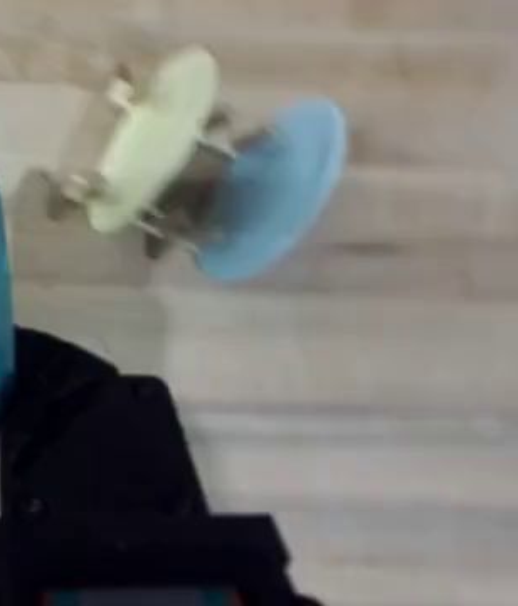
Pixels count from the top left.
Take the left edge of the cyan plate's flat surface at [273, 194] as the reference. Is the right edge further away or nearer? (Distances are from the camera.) nearer
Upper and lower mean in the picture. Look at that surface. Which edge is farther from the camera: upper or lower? upper
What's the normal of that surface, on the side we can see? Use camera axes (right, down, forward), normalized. [-0.75, -0.41, -0.51]
